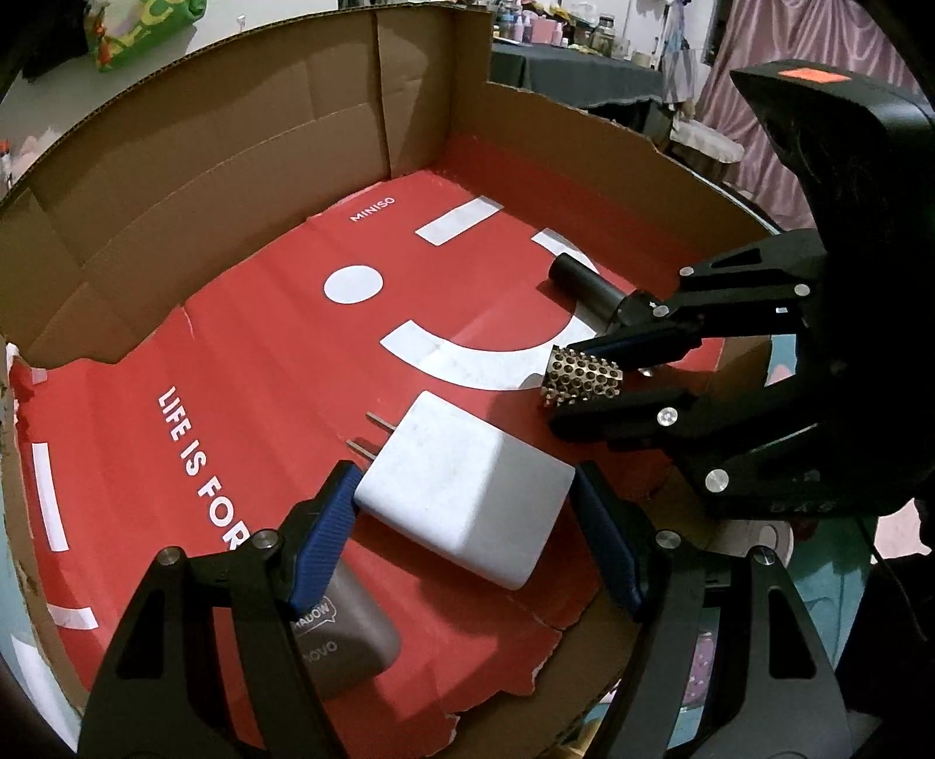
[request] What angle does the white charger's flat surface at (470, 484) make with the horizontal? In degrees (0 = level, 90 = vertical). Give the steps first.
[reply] Normal (right, down, forward): (0.09, -0.53, -0.84)
Up: (0.06, -0.52, -0.85)
Result: 2 degrees
